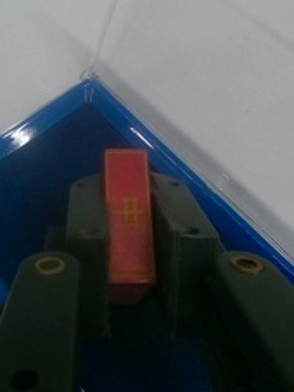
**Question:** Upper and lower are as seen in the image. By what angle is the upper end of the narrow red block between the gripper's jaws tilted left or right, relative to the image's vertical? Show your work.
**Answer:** Ends: upper [125, 148]; lower [134, 303]
Result: left by 3 degrees

